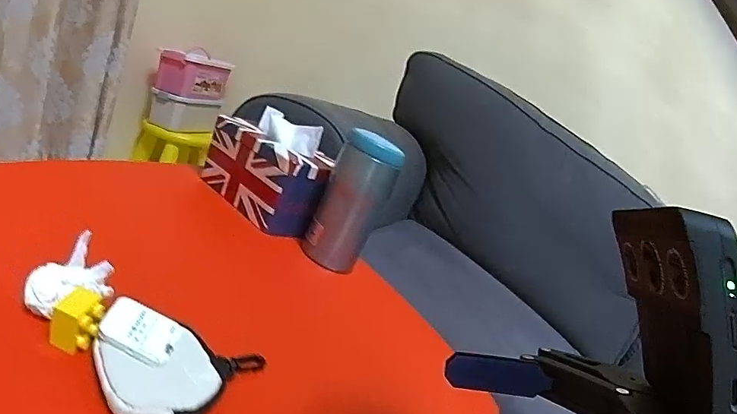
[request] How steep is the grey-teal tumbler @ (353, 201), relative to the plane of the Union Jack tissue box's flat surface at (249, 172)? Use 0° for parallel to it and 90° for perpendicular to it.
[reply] 1 degree.
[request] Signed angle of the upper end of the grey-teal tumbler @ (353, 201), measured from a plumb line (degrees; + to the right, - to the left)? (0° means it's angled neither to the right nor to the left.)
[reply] 0
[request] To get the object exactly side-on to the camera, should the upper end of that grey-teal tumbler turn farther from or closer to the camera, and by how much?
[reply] Turn it farther from the camera by 13 degrees.
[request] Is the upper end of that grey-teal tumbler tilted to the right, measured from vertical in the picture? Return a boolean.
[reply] True
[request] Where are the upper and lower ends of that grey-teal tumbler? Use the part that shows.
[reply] (382, 137) and (323, 266)
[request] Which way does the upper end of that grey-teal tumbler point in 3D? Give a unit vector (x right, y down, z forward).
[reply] x=0.45, y=-0.87, z=-0.22
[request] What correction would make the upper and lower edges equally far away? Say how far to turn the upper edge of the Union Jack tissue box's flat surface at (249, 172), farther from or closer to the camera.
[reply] Turn it closer to the camera by 8 degrees.
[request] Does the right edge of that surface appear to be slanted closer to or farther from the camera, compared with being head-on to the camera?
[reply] Closer.
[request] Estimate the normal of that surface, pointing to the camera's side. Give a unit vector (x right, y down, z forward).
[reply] x=-0.61, y=-0.09, z=-0.79
